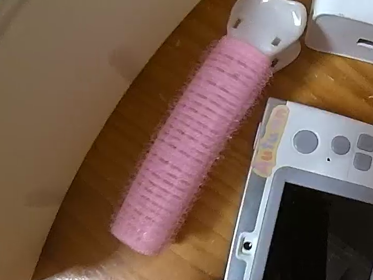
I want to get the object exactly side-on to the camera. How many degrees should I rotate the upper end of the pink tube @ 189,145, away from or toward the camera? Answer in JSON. {"turn": "none", "degrees": 0}
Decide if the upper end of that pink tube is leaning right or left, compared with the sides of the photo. Right
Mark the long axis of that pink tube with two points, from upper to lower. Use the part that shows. 255,48 and 132,249
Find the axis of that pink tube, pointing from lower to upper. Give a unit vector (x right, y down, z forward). (0.53, -0.85, 0.01)
